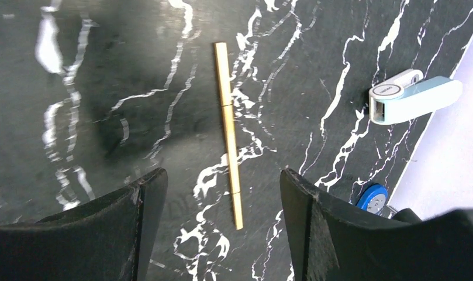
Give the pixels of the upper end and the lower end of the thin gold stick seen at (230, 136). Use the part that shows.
(219, 42) and (240, 229)
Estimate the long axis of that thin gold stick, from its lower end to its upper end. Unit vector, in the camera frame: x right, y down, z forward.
(-0.09, -0.90, -0.42)
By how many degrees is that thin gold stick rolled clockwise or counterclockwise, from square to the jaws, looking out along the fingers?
6° counterclockwise
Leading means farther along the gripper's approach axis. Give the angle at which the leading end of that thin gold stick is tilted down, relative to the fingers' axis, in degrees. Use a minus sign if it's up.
-66
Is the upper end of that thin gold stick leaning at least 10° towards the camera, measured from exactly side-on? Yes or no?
yes
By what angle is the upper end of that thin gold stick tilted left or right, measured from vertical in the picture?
6° left
